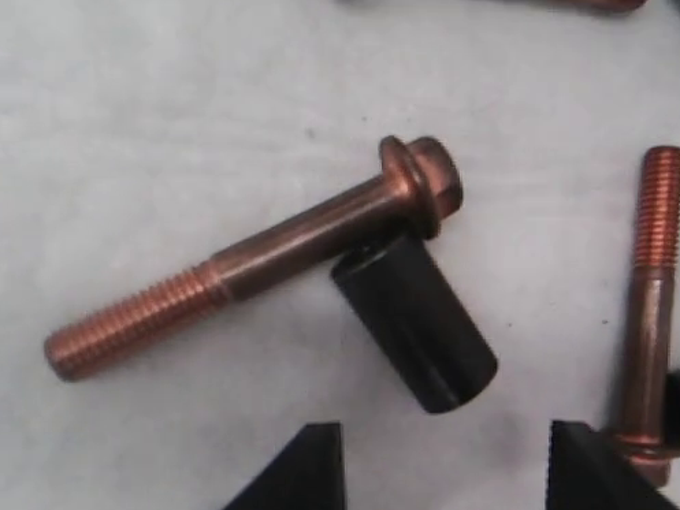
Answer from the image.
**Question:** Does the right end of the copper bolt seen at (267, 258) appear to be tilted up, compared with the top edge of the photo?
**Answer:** yes

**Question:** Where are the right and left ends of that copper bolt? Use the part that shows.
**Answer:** (454, 164) and (51, 366)

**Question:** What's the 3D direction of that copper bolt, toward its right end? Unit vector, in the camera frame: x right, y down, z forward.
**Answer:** [0.88, -0.46, 0.08]

